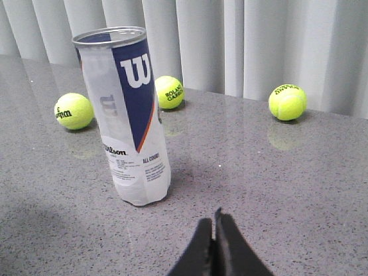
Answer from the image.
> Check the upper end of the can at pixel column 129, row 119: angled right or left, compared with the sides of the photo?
Left.
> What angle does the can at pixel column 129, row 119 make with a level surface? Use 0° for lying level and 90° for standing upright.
86°.
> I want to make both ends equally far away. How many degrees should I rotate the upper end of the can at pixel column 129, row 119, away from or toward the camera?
Turn it away from the camera by 31°.
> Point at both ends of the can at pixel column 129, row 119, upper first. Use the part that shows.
column 110, row 27 and column 146, row 204
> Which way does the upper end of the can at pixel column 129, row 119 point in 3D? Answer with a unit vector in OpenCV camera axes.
(-0.07, -0.83, -0.55)
